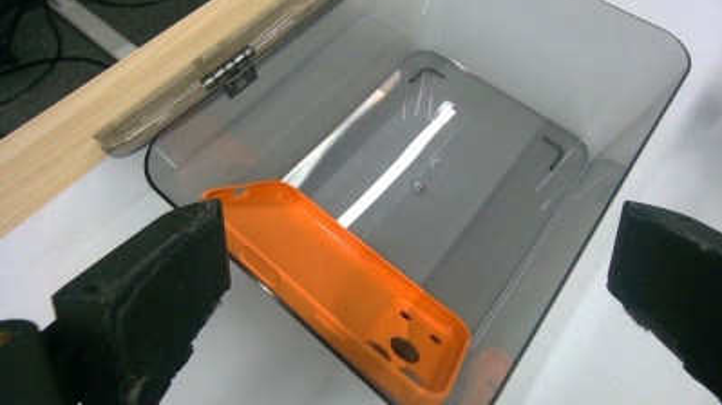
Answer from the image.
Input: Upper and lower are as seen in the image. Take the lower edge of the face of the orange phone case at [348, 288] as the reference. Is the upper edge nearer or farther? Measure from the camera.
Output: farther
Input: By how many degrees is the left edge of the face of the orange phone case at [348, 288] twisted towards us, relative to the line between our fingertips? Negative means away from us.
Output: 28
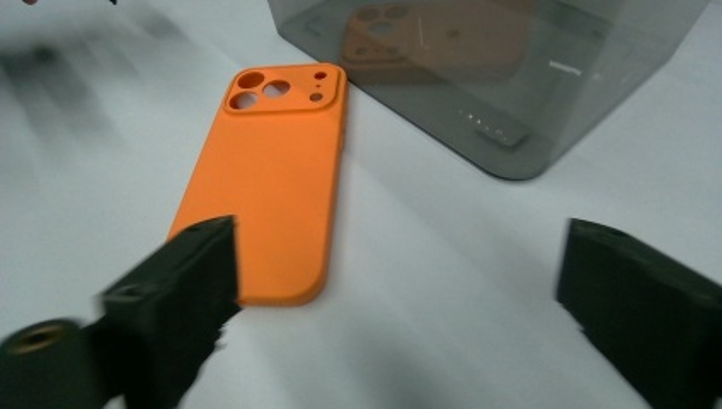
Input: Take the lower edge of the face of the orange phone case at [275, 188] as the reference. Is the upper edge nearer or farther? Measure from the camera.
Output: farther
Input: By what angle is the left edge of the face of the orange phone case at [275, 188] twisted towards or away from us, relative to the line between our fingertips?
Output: away from us by 7°
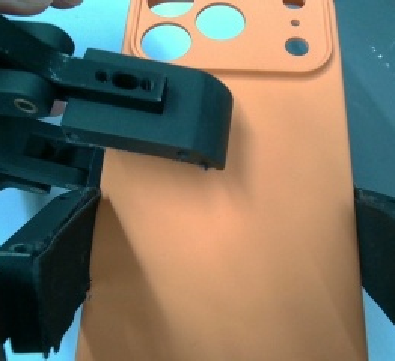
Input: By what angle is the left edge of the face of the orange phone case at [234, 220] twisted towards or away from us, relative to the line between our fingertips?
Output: away from us by 2°
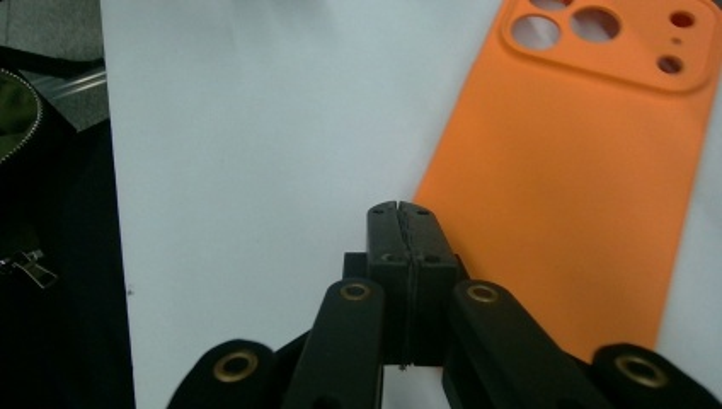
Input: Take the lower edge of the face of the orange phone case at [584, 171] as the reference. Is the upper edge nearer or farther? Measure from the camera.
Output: farther
